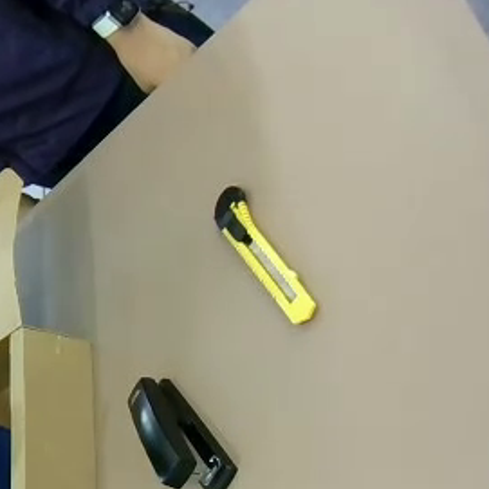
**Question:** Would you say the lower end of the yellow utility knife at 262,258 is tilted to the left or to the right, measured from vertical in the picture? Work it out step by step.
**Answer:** Ends: lower 306,320; upper 215,197
Result: right

